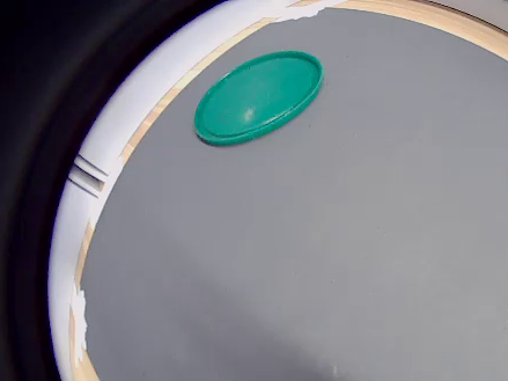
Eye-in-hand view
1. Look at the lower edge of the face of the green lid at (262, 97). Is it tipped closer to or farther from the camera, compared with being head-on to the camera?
Closer to the camera
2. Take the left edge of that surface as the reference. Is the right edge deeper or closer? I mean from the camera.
Closer
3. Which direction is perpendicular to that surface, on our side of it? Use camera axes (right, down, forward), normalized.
(-0.34, -0.38, -0.86)
